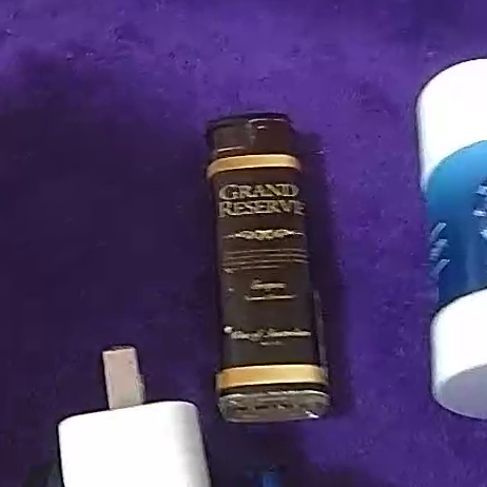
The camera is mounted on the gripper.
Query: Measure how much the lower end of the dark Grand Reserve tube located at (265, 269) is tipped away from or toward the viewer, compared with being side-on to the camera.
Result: 33 degrees toward.
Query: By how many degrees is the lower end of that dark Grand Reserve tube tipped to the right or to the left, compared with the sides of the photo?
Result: 5 degrees right.
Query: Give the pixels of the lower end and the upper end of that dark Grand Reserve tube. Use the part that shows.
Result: (277, 423) and (249, 115)
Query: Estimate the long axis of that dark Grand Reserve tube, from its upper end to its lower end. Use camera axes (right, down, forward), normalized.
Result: (0.06, 0.84, -0.54)
